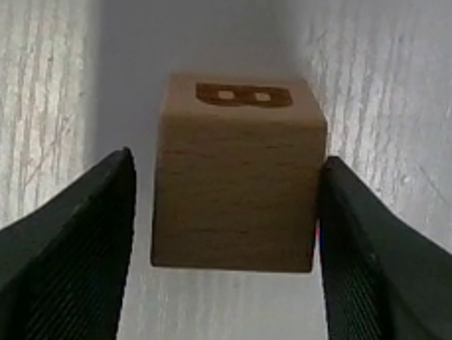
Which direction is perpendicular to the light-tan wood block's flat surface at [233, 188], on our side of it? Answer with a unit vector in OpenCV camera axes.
x=0.03, y=0.31, z=-0.95

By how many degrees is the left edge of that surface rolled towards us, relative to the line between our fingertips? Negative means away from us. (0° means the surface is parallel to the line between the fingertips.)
4

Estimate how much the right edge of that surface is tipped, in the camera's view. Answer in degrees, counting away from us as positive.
2

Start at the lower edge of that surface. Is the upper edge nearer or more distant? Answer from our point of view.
nearer

